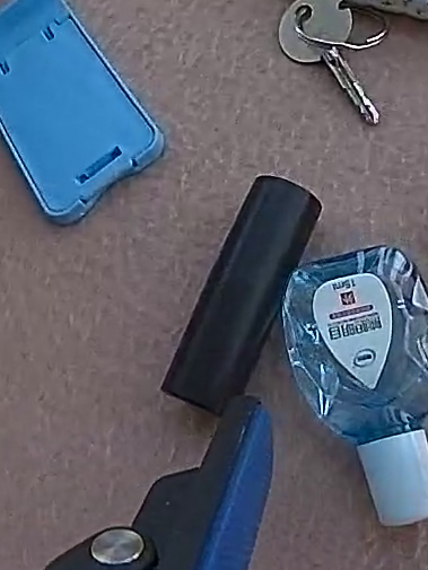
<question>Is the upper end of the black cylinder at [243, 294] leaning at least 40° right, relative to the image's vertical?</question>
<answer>no</answer>
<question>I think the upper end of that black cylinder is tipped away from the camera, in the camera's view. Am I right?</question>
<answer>yes</answer>
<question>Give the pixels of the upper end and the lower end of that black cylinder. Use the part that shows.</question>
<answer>[293, 181] and [195, 408]</answer>
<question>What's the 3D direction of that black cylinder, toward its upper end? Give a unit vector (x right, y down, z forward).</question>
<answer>[0.41, -0.90, 0.16]</answer>
